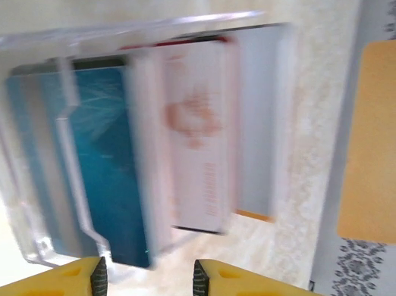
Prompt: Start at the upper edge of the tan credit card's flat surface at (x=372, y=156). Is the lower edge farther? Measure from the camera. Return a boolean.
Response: true

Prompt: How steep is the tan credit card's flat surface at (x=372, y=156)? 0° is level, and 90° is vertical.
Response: 77°

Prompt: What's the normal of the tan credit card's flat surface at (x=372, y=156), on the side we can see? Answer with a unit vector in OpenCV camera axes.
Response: [-0.39, 0.29, -0.87]

